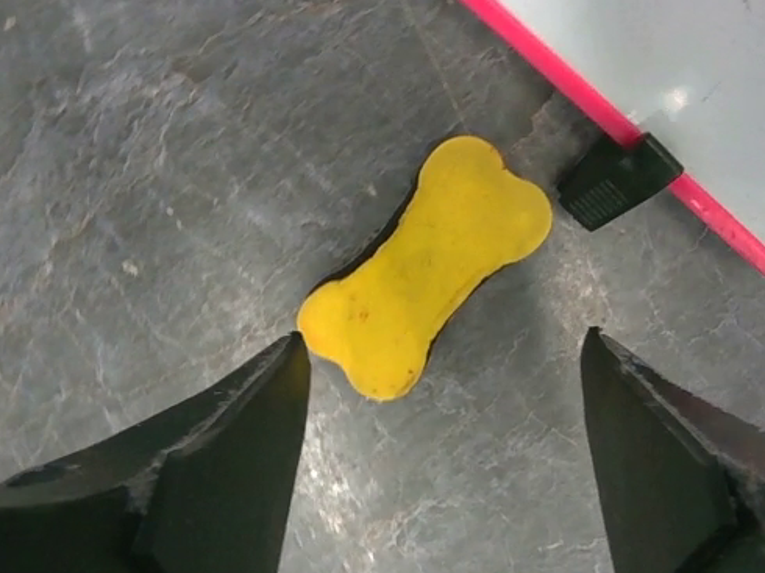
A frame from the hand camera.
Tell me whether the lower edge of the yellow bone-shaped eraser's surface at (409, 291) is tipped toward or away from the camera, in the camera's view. Away.
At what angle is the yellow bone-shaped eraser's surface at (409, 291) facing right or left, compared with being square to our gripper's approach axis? 0 degrees.
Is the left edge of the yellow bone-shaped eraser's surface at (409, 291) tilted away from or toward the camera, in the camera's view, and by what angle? 4 degrees away.
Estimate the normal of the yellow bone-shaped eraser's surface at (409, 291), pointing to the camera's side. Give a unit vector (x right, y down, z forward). (-0.11, 0.15, -0.98)
